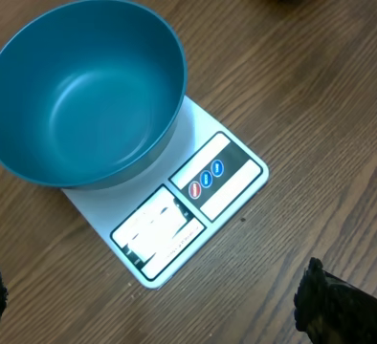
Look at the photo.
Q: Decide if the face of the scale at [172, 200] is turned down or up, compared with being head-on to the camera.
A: Up.
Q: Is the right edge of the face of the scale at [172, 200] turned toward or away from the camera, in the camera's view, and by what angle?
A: Toward the camera by 4°.
